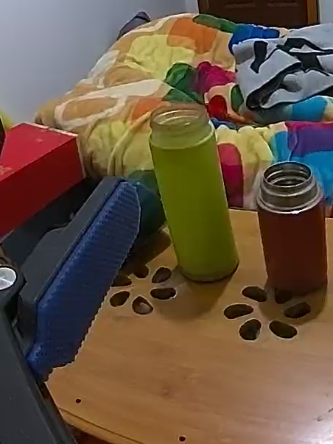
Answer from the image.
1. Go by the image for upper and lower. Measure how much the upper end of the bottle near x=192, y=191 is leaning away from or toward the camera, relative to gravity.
3 degrees away.
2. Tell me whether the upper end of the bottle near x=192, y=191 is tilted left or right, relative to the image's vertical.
Left.
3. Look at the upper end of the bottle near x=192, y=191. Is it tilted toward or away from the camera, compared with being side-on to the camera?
Toward.
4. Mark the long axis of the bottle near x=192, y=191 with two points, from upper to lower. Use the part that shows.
x=176, y=101 and x=212, y=281
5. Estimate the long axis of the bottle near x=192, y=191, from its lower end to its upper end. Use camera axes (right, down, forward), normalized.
[-0.19, -0.81, -0.55]
